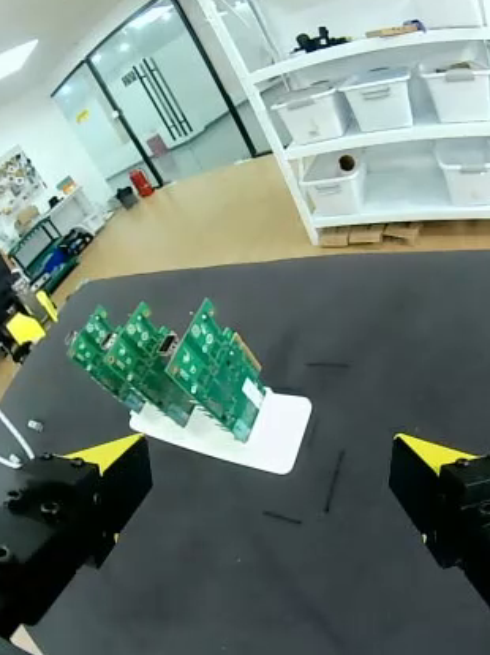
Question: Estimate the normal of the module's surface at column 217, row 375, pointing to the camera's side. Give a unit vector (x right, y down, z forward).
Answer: (0.83, 0.00, -0.56)

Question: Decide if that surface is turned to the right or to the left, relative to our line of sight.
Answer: right

